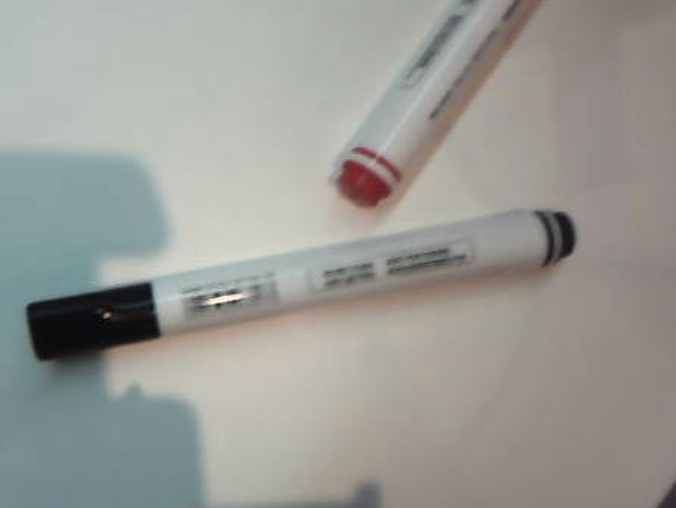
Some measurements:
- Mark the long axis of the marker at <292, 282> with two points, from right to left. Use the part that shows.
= <573, 226> and <30, 335>
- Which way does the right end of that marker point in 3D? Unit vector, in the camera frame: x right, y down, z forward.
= [0.94, -0.19, 0.27]
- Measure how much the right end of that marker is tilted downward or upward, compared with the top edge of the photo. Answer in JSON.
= {"direction": "up", "degrees": 11}
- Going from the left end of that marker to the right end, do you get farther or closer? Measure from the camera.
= Farther
